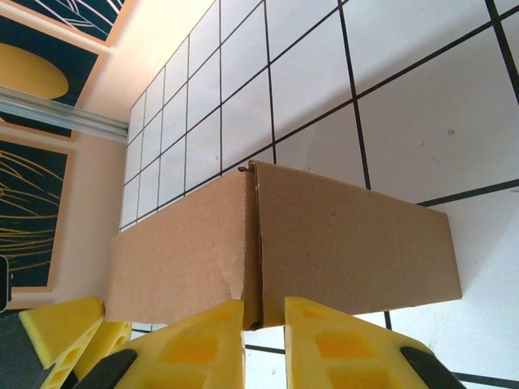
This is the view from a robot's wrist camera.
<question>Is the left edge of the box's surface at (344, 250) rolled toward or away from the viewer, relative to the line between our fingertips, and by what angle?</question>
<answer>40° toward</answer>
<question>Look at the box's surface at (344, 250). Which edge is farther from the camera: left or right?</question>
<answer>right</answer>
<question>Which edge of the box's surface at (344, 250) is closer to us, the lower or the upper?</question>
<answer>lower</answer>
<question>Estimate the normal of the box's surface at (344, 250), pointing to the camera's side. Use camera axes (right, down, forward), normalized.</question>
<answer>(0.63, -0.22, -0.74)</answer>
